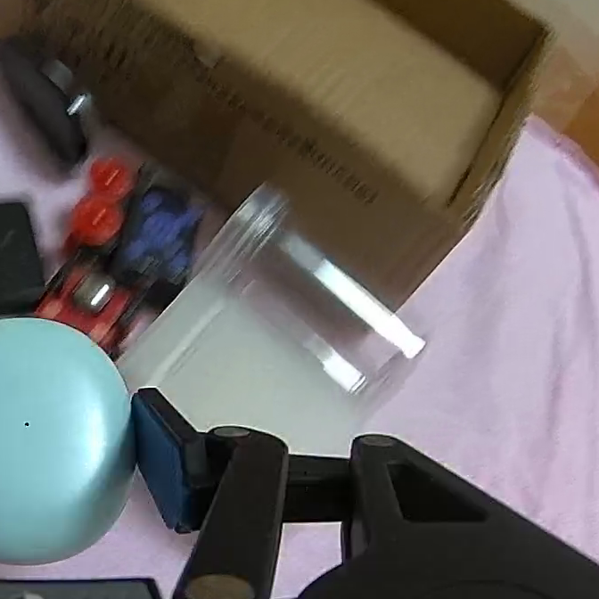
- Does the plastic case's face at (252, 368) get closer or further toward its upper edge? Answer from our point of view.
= Further
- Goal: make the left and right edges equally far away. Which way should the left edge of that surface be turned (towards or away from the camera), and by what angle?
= Turn it 25 deg away from the camera
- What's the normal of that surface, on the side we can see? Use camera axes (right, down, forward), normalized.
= x=0.43, y=-0.48, z=-0.77
